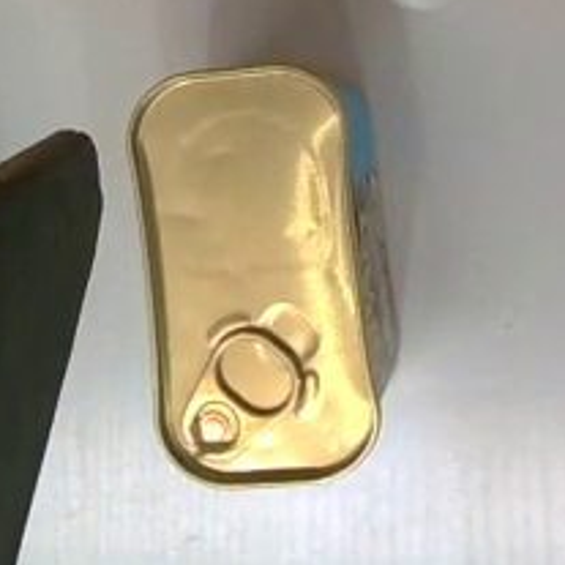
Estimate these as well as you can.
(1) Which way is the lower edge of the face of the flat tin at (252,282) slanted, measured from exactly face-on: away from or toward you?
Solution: away
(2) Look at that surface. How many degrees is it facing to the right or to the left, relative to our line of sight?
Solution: 16 degrees left
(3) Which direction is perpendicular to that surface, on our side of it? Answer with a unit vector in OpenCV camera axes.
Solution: [-0.24, 0.20, -0.95]
